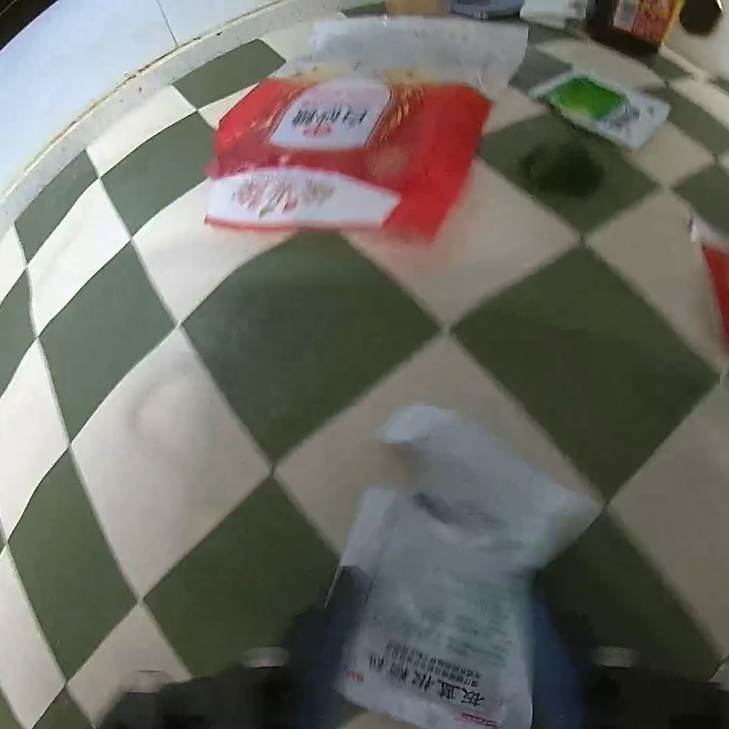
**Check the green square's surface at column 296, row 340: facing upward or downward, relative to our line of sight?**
Upward.

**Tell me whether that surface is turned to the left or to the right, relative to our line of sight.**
To the left.

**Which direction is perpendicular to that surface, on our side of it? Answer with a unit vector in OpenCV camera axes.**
[-0.16, -0.42, -0.89]

